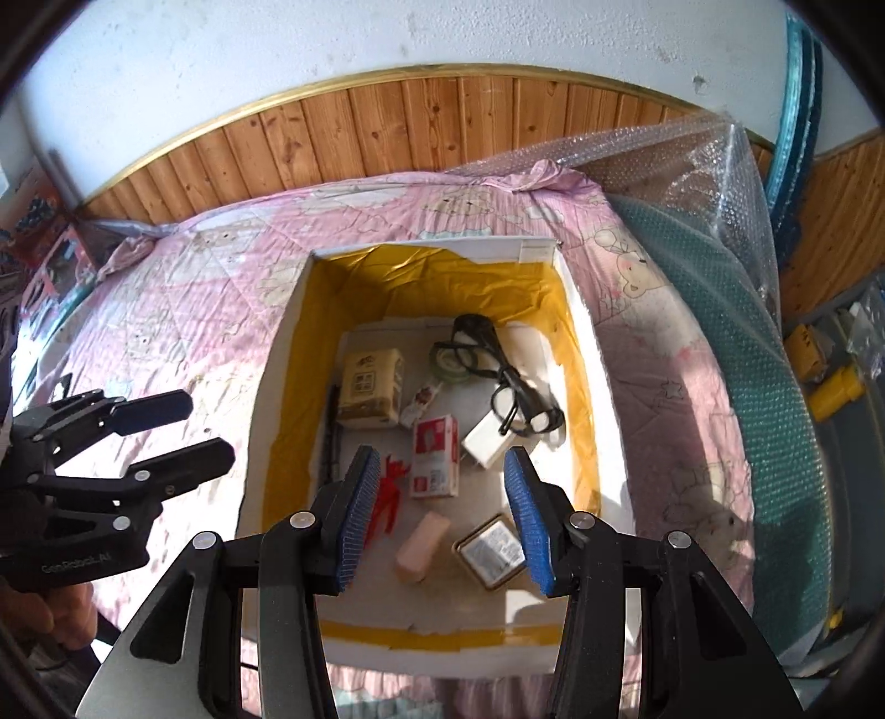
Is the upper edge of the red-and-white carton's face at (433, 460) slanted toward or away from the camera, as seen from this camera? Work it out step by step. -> Normal (right, down, forward): (-0.46, -0.49, -0.74)
Result: away
